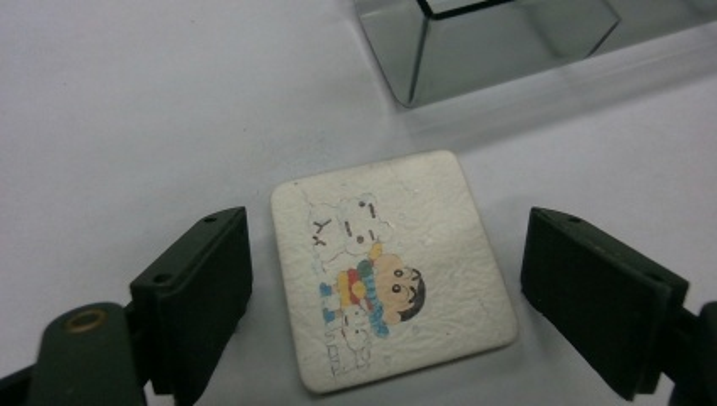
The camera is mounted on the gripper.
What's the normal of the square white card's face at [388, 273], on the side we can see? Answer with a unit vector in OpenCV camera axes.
(0.02, -0.33, -0.94)
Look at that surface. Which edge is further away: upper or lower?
The upper edge
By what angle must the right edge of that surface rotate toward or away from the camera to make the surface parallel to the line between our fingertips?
Turn it toward the camera by 1°
